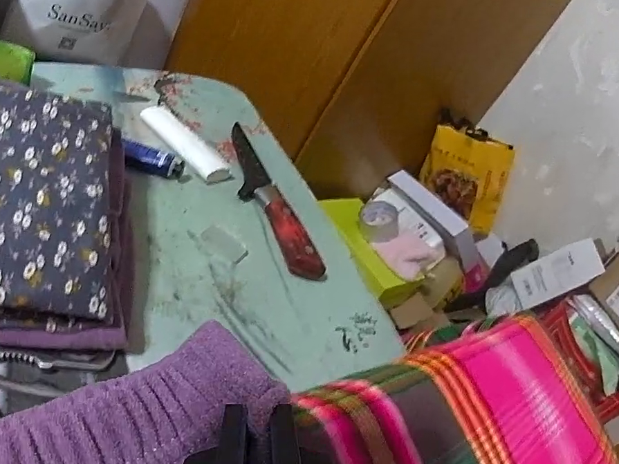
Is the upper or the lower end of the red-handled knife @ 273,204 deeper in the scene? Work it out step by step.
Ends: lower 315,282; upper 229,126
Axis, upper to lower (right, down, forward): x=0.39, y=0.67, z=-0.63
Result: The upper end
